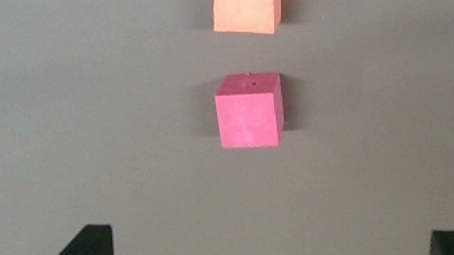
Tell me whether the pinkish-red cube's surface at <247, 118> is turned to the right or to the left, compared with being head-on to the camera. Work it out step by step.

Normal (right, down, forward): x=-0.21, y=0.41, z=-0.89
Result: Left

